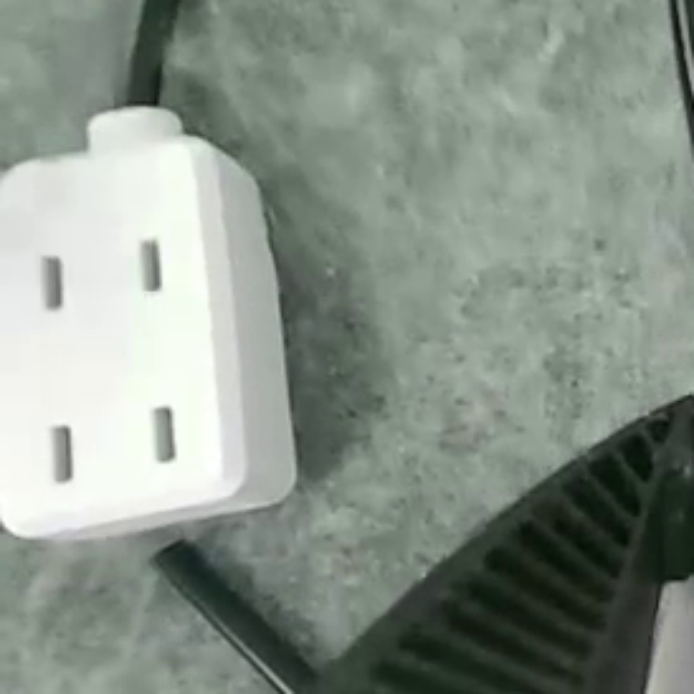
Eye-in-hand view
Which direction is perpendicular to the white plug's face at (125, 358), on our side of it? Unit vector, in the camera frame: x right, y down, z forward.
[-0.34, -0.13, -0.93]
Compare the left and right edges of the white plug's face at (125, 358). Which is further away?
left
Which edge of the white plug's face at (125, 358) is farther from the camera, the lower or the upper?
upper
